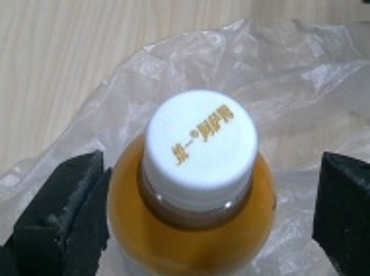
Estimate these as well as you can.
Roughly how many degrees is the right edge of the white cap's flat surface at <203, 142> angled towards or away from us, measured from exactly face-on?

7 deg away from us

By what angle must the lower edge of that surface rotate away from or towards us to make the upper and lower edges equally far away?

Turn it 25 deg away from us

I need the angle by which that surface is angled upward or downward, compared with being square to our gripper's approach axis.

41 deg upward

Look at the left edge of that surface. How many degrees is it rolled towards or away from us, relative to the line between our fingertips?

3 deg towards us

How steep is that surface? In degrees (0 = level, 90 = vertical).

3 deg

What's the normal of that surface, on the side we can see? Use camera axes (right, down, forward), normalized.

[0.07, -0.44, -0.90]

